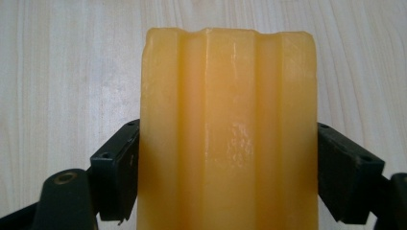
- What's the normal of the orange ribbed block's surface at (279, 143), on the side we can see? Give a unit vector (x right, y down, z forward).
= x=-0.02, y=-0.09, z=-1.00
